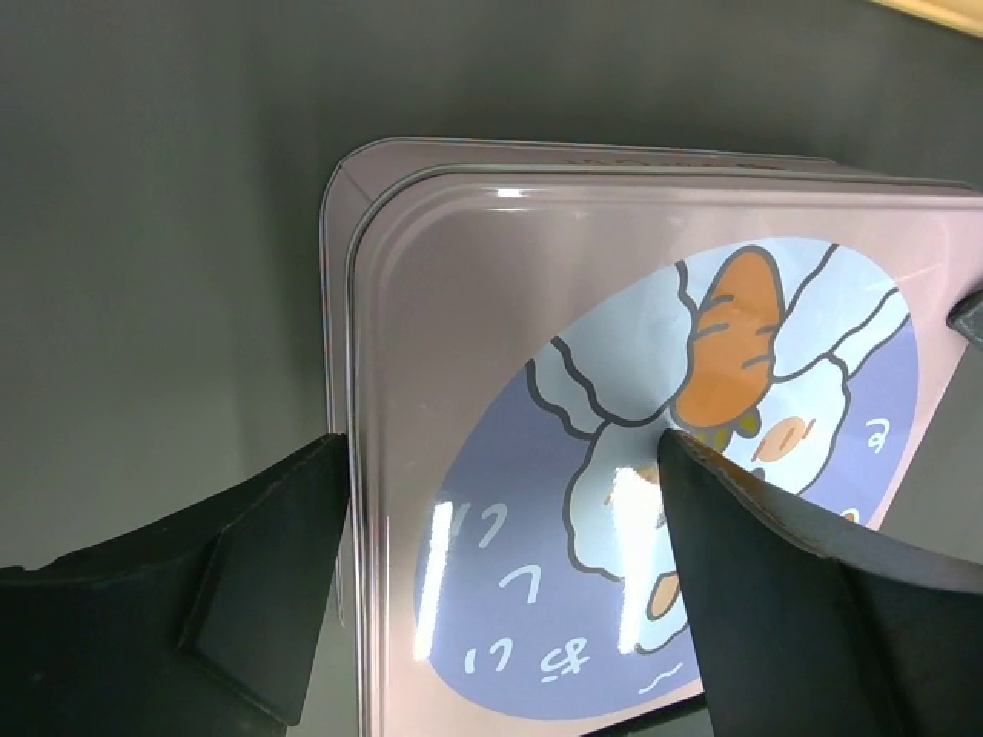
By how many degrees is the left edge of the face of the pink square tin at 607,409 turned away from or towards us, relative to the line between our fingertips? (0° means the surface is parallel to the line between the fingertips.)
Towards by 22 degrees
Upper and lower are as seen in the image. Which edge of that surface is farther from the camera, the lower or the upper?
Lower
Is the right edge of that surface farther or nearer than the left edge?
Farther
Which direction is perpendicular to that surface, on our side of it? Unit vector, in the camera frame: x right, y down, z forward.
(0.34, 0.44, -0.83)
